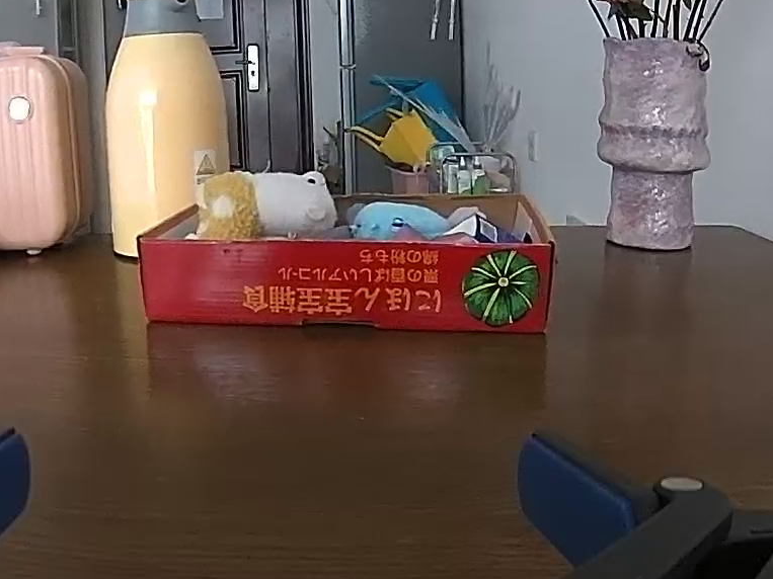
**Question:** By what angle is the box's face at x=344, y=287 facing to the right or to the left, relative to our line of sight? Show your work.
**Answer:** Normal (right, down, forward): (-0.08, 0.30, -0.95)
Result: left by 8°

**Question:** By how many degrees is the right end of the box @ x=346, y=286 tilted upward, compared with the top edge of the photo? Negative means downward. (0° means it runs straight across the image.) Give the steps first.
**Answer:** Ends: right x=553, y=288; left x=138, y=282
Result: -1

